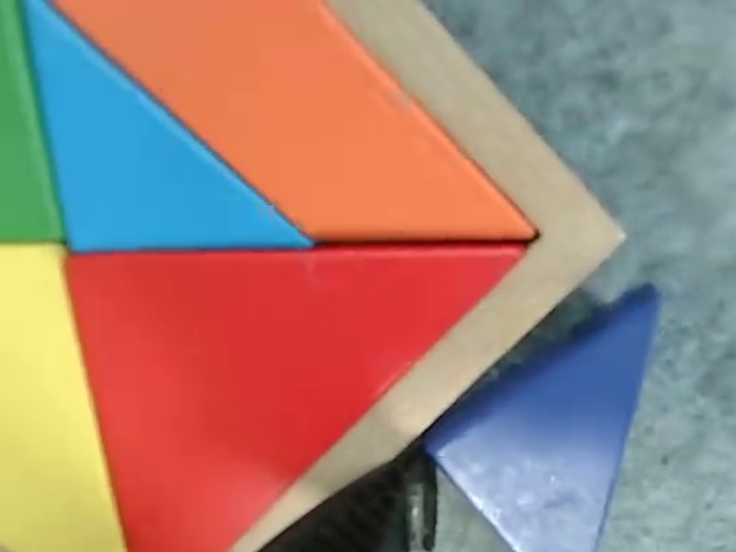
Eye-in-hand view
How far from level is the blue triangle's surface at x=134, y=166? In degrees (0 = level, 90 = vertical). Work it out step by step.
Normal (right, down, forward): x=-0.10, y=0.21, z=-0.97
Up: x=-0.09, y=0.22, z=-0.97
Result: 1°.
